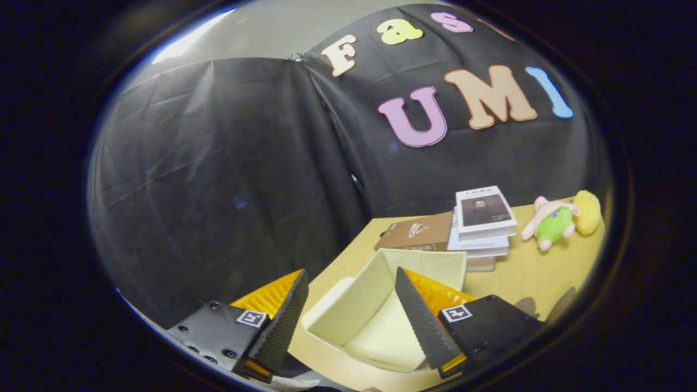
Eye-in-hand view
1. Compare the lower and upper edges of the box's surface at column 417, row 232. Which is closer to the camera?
the lower edge
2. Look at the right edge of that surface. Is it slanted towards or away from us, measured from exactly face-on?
towards us
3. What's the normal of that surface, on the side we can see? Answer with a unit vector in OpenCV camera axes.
[-0.52, -0.84, -0.14]
